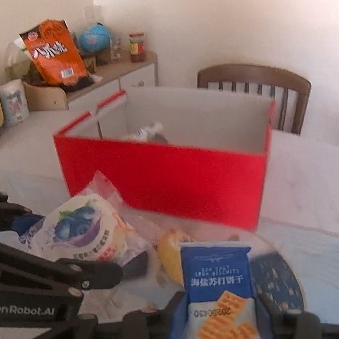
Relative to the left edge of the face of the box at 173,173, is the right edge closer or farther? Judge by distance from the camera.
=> Closer
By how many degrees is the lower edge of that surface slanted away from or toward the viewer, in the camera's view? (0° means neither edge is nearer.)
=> 37 degrees away
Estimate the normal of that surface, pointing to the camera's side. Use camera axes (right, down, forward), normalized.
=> [-0.33, 0.56, -0.76]
